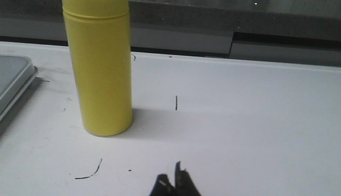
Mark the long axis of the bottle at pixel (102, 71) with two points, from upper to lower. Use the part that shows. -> (94, 0) and (108, 135)
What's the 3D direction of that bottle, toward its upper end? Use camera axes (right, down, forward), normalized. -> (0.08, -0.83, -0.56)
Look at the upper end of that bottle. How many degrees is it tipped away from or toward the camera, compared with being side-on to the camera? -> Toward the camera by 30 degrees.
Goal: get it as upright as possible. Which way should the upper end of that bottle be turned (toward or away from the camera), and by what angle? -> 0 degrees.
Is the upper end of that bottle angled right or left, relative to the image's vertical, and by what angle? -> Left by 6 degrees.
